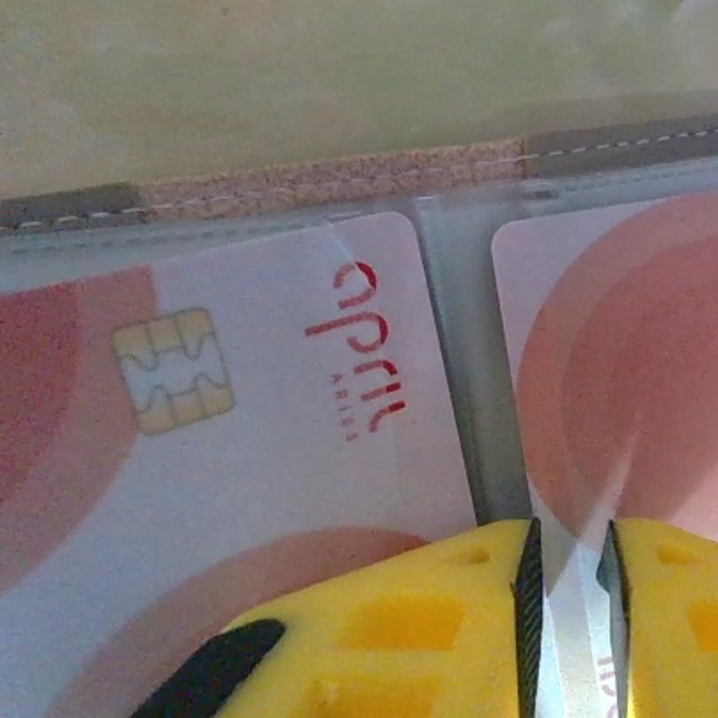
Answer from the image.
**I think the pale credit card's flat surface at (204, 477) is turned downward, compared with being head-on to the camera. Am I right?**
yes

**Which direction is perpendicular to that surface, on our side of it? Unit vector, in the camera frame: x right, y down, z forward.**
x=0.12, y=0.22, z=-0.97

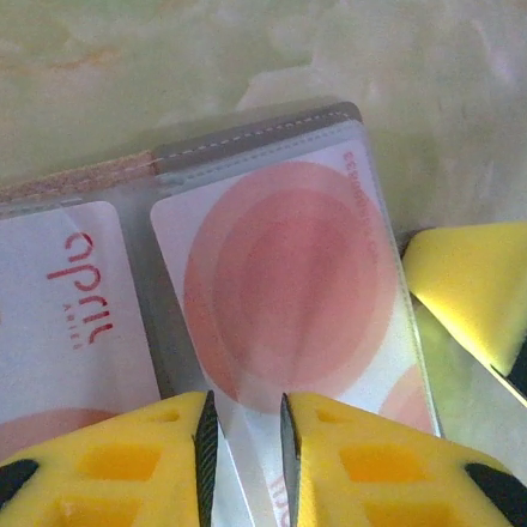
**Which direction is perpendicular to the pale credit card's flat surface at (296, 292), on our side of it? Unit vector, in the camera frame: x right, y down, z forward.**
x=0.49, y=0.07, z=-0.87

